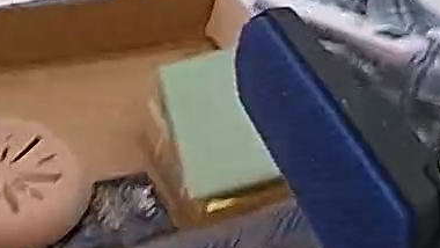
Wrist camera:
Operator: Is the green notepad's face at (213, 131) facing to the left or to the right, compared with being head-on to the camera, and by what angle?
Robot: left by 3°
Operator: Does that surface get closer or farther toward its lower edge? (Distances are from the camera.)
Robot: closer
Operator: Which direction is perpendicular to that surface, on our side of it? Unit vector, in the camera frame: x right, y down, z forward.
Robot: x=-0.03, y=-0.64, z=-0.77
